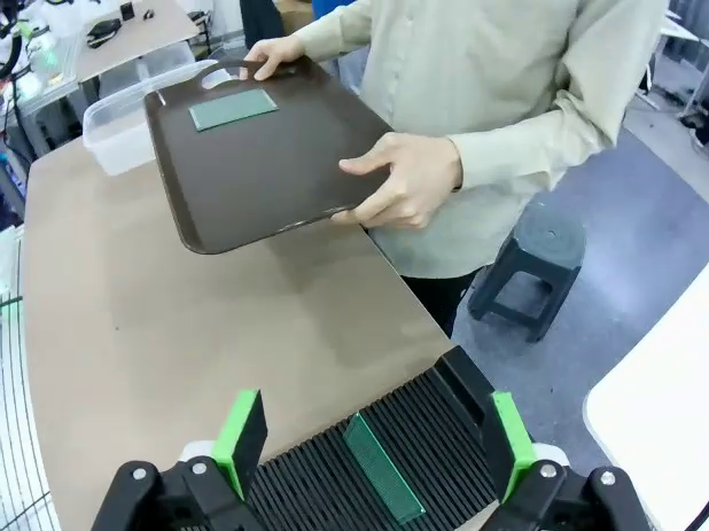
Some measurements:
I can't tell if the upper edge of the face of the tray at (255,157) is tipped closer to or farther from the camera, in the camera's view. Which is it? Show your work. Normal (right, down, forward): [0.06, -0.62, -0.79]
Result: farther from the camera
